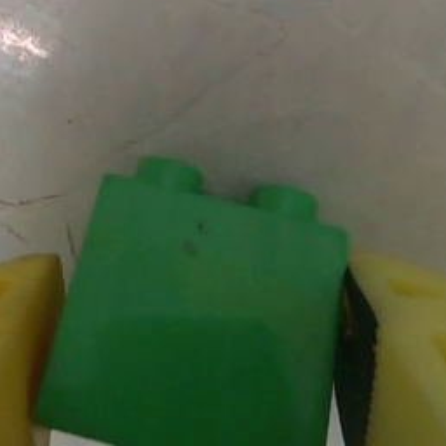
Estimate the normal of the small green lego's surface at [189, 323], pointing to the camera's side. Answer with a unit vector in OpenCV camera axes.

[0.02, -0.12, -0.99]

